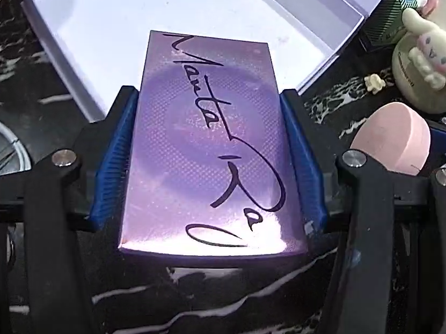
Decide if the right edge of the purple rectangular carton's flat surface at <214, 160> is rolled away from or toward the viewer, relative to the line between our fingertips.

away from the viewer

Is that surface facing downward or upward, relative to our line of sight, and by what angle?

upward by 29 degrees

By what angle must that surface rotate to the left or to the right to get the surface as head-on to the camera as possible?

turn it to the left by 13 degrees

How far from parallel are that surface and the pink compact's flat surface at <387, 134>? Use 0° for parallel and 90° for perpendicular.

70 degrees

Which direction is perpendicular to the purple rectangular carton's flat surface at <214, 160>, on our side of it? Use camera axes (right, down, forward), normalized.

x=0.21, y=-0.45, z=-0.87

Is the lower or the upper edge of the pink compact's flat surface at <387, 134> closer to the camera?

the lower edge

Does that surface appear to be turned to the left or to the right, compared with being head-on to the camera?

to the left

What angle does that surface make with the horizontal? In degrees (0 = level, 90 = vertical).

75 degrees

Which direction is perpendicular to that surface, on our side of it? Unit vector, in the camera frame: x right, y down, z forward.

x=-0.81, y=-0.49, z=-0.33

